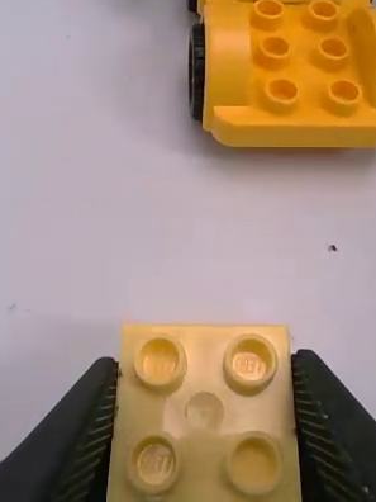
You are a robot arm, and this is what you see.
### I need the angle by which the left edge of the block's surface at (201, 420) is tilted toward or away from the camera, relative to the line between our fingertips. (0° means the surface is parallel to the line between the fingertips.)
0 degrees

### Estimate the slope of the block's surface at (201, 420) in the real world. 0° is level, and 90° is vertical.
3 degrees

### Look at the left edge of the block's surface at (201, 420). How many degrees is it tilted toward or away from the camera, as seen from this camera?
0 degrees

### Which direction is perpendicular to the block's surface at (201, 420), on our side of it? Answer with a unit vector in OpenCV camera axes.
[-0.03, -0.41, -0.91]

